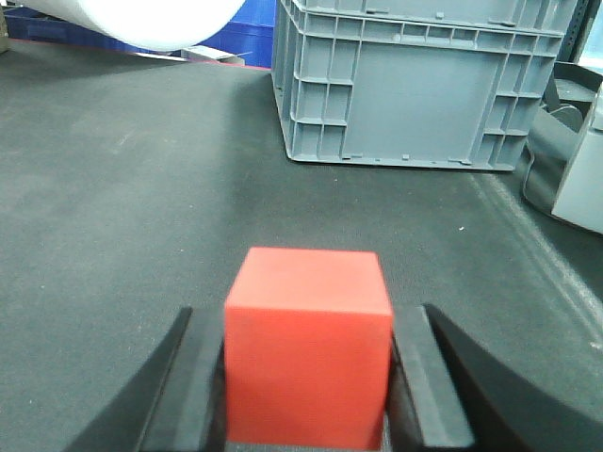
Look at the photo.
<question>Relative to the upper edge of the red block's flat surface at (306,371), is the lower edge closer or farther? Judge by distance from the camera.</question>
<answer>Farther</answer>
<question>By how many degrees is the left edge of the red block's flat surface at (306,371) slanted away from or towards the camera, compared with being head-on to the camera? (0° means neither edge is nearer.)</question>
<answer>Towards by 1°</answer>
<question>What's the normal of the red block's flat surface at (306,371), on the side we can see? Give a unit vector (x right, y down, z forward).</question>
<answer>[0.00, 0.45, -0.89]</answer>
